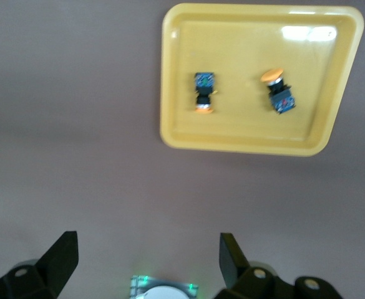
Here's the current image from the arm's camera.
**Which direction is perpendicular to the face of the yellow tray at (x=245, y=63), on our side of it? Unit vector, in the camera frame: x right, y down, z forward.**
[-0.03, 0.38, -0.93]

